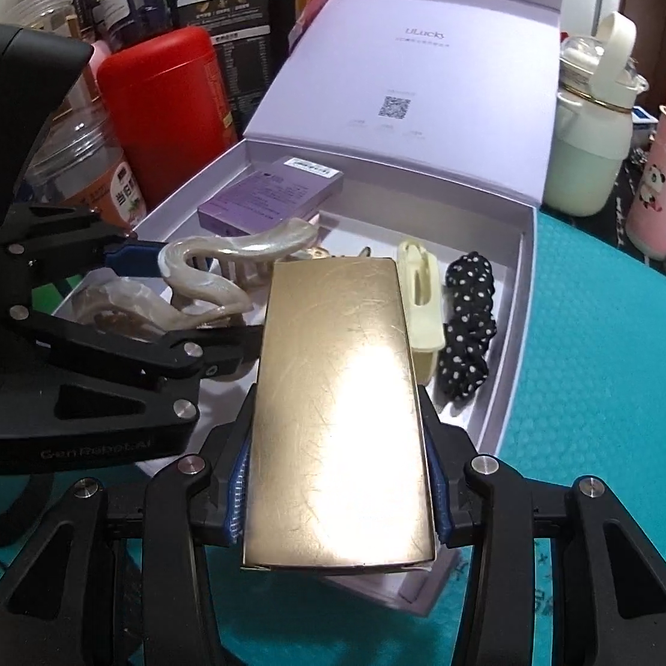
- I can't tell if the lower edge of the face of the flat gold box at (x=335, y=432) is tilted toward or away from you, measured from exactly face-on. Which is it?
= toward
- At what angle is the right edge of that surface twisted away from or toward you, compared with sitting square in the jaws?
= 3° toward
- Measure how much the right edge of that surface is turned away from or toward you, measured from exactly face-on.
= 4° toward
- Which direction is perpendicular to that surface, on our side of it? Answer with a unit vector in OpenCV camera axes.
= x=-0.07, y=-0.53, z=-0.84
